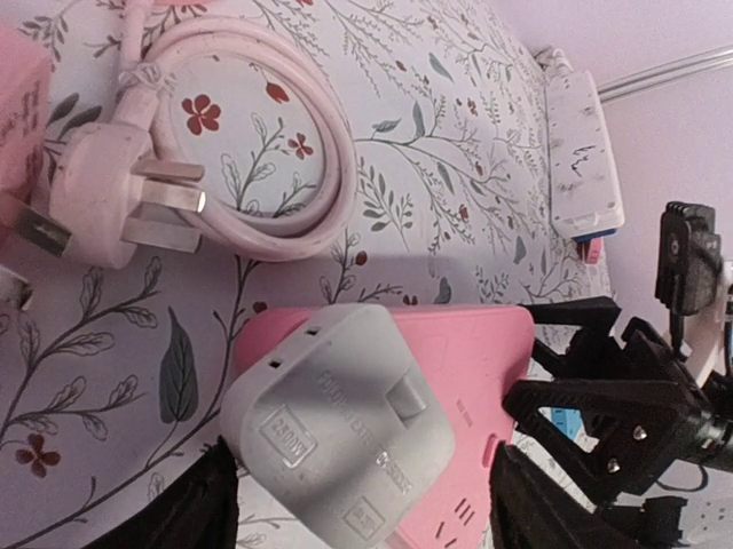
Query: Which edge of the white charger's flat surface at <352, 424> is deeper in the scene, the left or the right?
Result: the right edge
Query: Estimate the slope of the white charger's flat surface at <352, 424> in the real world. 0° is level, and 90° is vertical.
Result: 10 degrees
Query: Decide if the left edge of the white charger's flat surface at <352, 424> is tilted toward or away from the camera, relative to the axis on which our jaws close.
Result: toward the camera
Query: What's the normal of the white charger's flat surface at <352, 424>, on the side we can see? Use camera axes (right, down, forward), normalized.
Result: x=0.59, y=-0.09, z=-0.80
